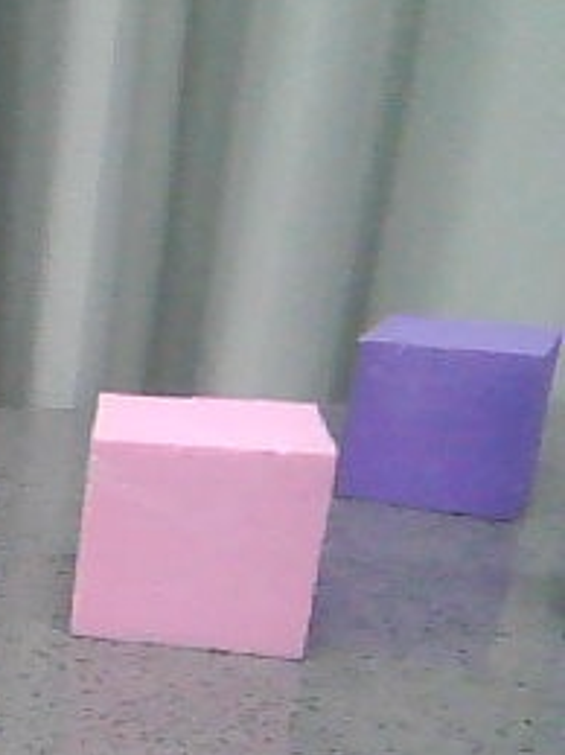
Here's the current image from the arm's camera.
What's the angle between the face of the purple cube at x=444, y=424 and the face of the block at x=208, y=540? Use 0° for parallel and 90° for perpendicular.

17 degrees

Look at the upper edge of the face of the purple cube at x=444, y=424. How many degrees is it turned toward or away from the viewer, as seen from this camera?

12 degrees toward

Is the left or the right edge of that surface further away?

Left

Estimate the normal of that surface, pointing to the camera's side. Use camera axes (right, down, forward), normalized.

x=-0.23, y=0.18, z=-0.96

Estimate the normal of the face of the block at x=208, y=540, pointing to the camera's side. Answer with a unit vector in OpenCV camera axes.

x=0.06, y=0.21, z=-0.98

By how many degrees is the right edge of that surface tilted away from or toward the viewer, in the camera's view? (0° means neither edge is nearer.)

1 degree away

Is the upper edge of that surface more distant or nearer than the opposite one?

Nearer

